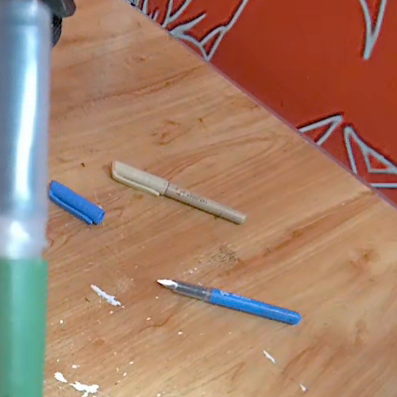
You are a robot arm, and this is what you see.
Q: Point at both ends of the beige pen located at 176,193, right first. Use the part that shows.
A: 245,219 and 110,168
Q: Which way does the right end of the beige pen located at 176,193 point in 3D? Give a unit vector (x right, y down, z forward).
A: x=0.91, y=0.37, z=0.18
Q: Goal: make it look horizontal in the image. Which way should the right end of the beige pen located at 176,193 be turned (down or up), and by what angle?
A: turn it 21° up
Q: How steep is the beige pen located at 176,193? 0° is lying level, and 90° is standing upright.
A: 1°
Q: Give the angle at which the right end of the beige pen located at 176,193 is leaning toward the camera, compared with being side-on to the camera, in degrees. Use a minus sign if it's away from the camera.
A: -8
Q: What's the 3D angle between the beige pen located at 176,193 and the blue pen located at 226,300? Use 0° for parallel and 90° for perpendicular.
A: 6°
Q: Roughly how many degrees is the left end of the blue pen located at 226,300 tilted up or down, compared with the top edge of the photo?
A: 15° up
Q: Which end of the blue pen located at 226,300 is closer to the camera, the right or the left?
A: left
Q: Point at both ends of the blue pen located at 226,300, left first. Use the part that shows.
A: 158,282 and 301,320
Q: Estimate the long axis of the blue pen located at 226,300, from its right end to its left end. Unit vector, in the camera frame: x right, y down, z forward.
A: x=-0.94, y=-0.28, z=-0.22
